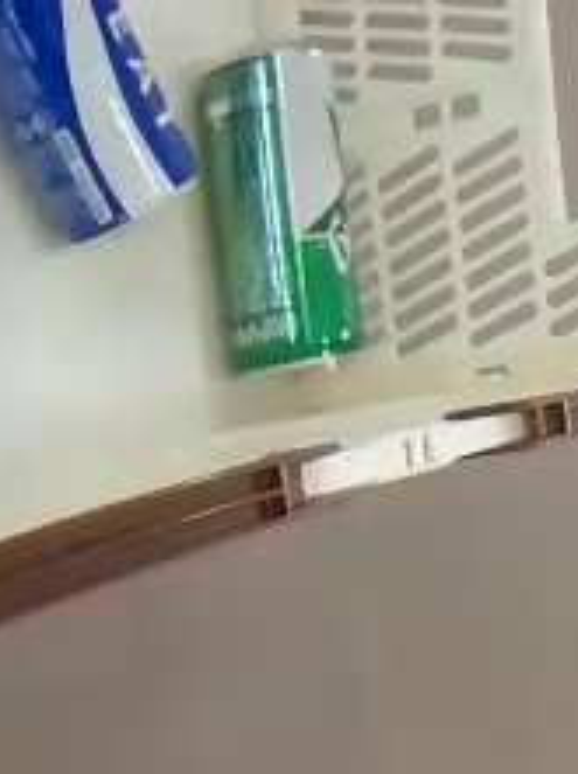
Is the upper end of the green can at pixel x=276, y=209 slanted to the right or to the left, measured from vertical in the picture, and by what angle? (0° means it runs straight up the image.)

7 degrees left.

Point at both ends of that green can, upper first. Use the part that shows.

x=260, y=54 and x=297, y=365

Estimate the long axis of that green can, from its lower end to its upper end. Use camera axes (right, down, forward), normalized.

[-0.17, -0.99, -0.02]

